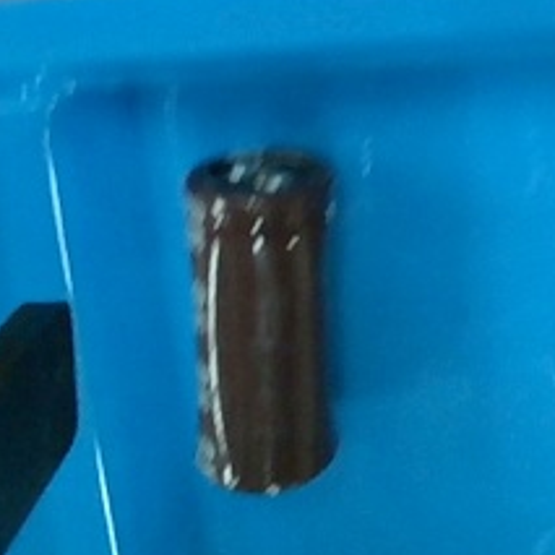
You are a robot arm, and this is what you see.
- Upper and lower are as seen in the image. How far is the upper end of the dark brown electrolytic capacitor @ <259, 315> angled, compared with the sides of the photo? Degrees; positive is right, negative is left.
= -2
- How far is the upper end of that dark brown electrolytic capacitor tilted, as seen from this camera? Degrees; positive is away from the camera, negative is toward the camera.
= -31
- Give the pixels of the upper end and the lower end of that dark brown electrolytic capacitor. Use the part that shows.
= <254, 150> and <266, 495>
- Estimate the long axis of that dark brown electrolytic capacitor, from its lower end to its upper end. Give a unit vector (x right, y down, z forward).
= [-0.04, -0.88, -0.48]
